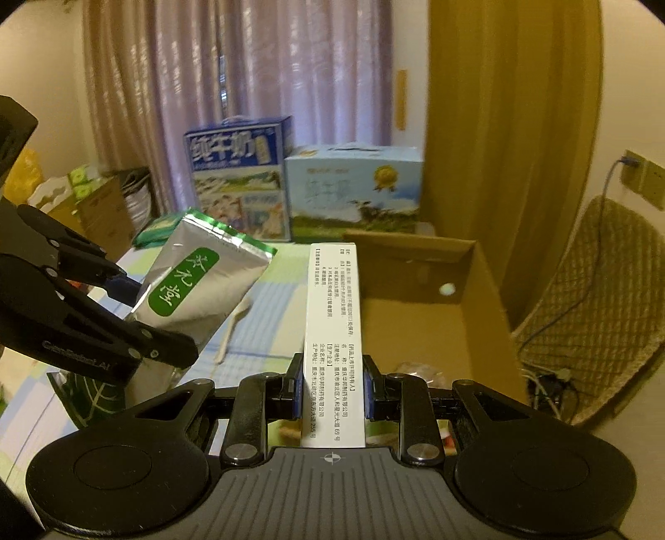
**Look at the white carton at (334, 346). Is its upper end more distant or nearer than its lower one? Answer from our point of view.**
more distant

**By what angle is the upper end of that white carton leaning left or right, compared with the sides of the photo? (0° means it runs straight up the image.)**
2° right

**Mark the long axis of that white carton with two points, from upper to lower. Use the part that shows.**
(337, 243) and (331, 448)

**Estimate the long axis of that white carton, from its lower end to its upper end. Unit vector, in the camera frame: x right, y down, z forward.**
(0.03, -0.78, 0.63)

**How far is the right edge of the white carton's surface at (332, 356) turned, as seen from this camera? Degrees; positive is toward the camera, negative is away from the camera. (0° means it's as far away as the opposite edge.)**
2

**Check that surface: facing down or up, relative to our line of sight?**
up

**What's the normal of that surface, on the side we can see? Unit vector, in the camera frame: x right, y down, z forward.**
(-0.03, -0.63, -0.78)

